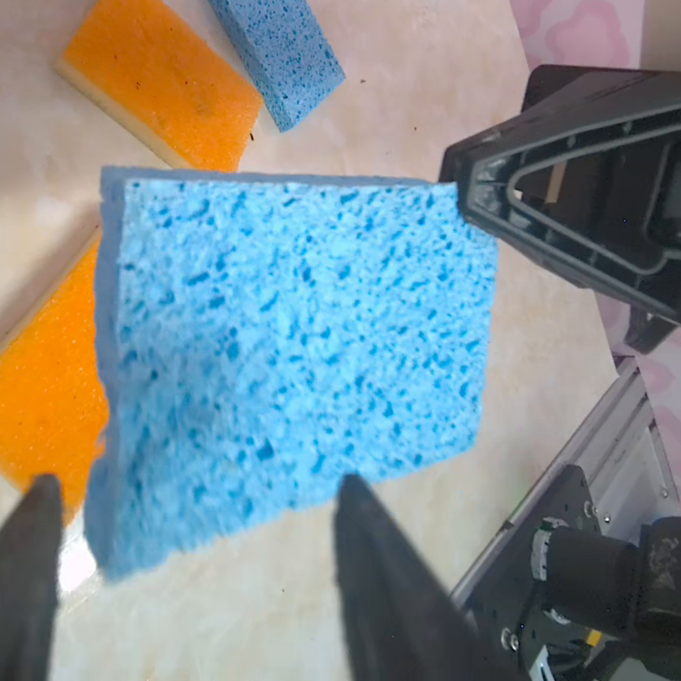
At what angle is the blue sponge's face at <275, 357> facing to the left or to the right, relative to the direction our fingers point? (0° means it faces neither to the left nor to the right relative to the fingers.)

29 deg right

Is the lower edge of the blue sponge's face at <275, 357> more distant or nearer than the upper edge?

more distant

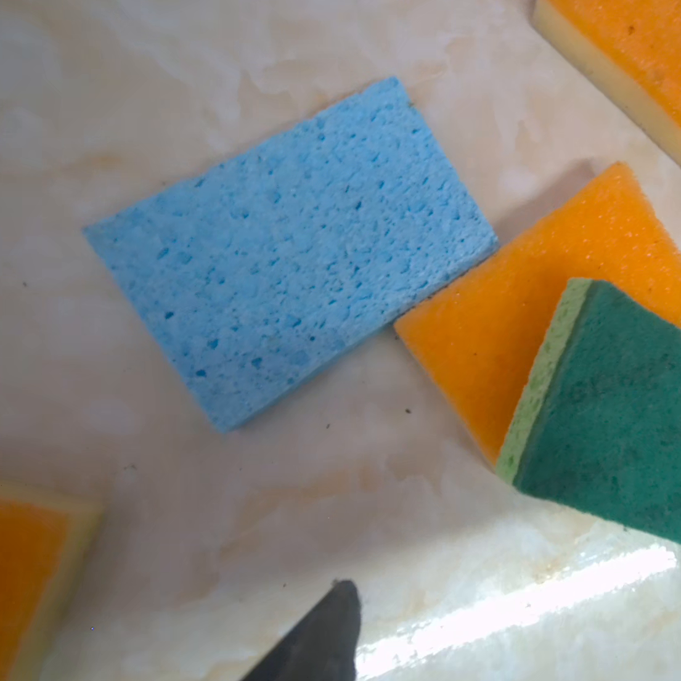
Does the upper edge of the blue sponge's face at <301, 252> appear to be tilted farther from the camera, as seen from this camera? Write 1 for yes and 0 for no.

1

